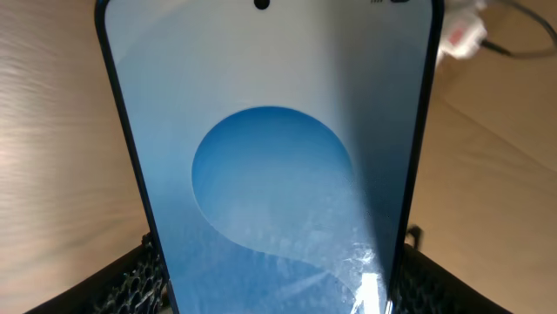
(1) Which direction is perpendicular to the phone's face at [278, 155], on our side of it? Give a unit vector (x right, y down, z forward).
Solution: x=-0.03, y=0.35, z=-0.94
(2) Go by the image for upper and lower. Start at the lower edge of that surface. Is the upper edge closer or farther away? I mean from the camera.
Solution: closer
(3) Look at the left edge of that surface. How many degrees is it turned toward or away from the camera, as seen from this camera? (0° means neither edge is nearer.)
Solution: away from the camera by 2°
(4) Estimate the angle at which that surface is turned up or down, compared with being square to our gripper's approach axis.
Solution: up by 6°
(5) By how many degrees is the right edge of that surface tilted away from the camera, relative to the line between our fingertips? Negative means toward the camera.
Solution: -1
